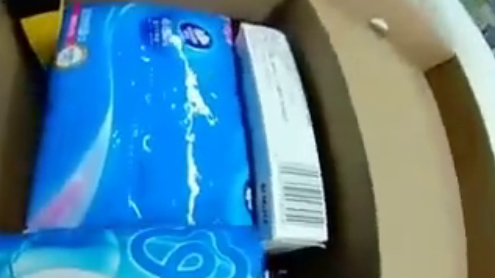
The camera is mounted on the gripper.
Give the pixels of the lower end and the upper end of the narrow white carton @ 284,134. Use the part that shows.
293,250 and 258,21

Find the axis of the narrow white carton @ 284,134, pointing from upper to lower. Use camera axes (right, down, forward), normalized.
[0.07, 0.90, -0.43]

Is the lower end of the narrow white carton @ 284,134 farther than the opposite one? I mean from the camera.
nope

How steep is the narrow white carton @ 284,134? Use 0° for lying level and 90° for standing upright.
1°

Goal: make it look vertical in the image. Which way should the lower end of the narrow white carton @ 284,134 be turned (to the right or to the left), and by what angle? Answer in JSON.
{"turn": "left", "degrees": 9}

